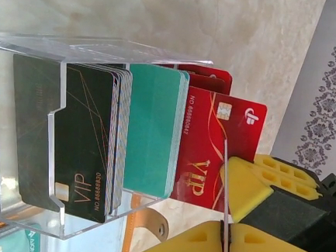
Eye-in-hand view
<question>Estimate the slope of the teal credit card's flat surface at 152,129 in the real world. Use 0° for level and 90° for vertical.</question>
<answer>65°</answer>
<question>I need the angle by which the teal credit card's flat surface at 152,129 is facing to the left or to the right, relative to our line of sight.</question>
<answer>19° left</answer>
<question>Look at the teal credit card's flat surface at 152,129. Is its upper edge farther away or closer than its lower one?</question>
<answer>closer</answer>
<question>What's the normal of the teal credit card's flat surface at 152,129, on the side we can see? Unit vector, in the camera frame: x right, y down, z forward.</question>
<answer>[-0.26, 0.32, -0.91]</answer>
